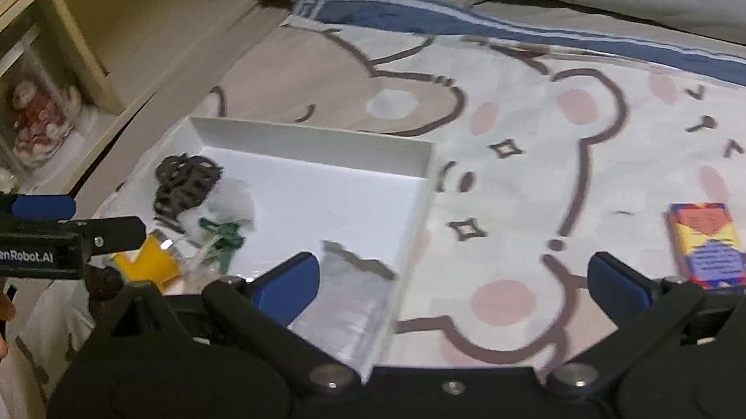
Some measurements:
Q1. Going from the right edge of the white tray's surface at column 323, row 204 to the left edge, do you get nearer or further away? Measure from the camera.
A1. further away

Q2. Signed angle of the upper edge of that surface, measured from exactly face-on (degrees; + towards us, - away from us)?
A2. -39

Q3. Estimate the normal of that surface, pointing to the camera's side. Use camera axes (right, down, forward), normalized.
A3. (-0.19, -0.59, -0.78)

